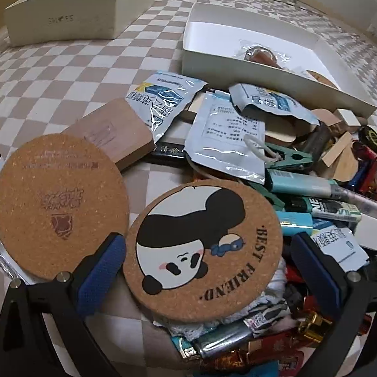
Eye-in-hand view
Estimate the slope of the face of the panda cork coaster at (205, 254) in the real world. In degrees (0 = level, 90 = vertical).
24°.
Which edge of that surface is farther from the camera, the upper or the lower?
Upper.
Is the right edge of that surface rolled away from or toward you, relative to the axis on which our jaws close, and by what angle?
Toward by 12°.
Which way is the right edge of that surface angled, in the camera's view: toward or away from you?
Toward.
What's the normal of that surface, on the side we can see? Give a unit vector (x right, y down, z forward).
x=-0.26, y=-0.60, z=-0.75
